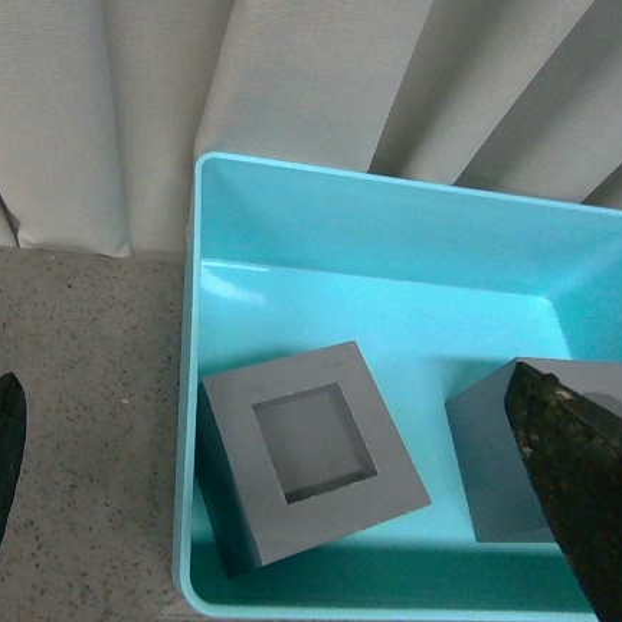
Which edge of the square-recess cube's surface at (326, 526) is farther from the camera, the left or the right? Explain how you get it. Normal (right, down, forward): (0.33, -0.50, -0.80)
Result: The right edge.
